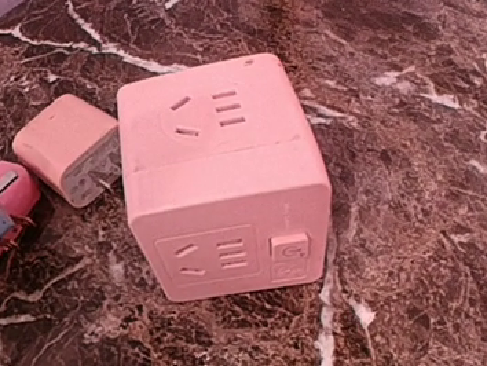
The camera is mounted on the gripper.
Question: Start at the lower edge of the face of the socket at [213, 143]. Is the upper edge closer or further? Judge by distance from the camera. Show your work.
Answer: Normal (right, down, forward): x=-0.09, y=-0.62, z=-0.78
Result: further

